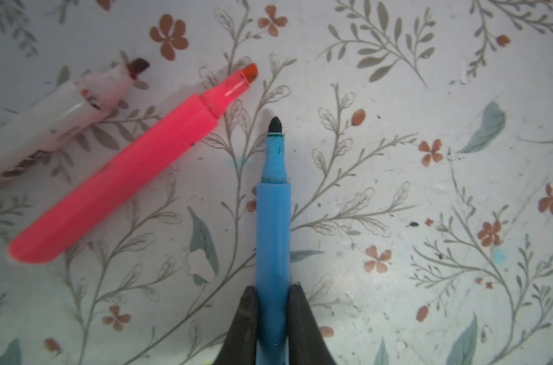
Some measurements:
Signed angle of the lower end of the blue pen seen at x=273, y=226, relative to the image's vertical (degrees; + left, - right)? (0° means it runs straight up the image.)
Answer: 1
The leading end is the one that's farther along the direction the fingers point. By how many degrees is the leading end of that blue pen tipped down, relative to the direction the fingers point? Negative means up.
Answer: -62
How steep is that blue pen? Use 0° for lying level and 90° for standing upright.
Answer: 5°
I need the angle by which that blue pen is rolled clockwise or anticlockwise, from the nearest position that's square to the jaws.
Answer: clockwise by 1°
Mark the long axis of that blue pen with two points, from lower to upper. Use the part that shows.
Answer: x=271, y=364 and x=274, y=117
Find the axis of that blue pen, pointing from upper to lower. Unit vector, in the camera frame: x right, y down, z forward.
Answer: x=-0.01, y=1.00, z=-0.01
